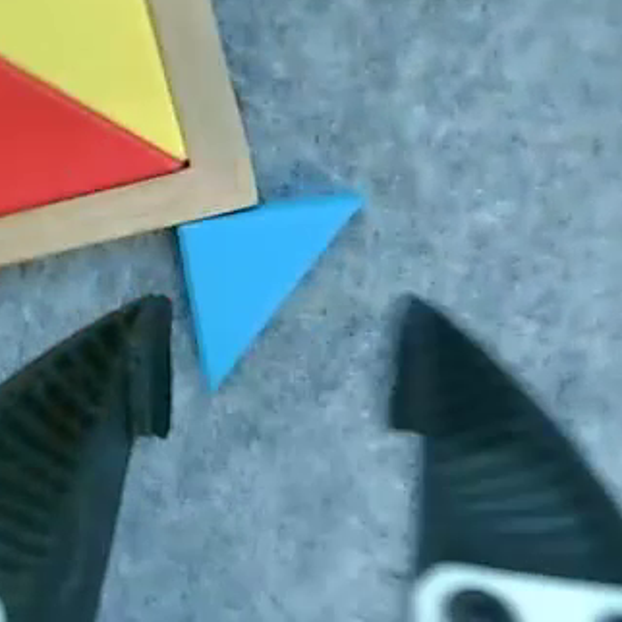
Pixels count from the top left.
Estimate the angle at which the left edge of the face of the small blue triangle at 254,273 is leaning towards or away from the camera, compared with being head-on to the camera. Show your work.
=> Normal (right, down, forward): (0.06, 0.41, -0.91)
Result: 0 degrees
